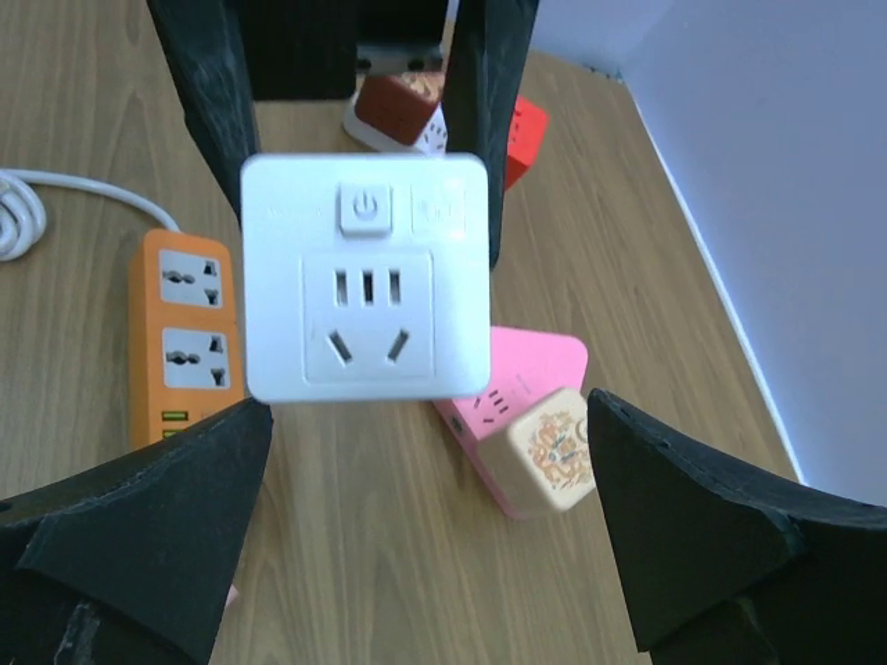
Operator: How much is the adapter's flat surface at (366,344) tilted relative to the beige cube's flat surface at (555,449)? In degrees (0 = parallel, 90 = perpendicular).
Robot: 25 degrees
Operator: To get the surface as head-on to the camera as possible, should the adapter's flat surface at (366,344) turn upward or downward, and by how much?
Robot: turn it 1 degree upward
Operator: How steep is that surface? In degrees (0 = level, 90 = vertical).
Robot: 37 degrees
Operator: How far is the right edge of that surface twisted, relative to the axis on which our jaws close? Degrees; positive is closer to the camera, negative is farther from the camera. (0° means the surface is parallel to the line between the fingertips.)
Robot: -5
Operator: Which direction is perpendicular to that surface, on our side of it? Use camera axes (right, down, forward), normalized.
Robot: x=0.07, y=0.00, z=-1.00
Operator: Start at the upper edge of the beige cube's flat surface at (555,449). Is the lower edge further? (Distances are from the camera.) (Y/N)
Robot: N
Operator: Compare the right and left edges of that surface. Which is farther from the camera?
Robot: the right edge
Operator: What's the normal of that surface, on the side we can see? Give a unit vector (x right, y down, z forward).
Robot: x=0.27, y=-0.37, z=-0.89
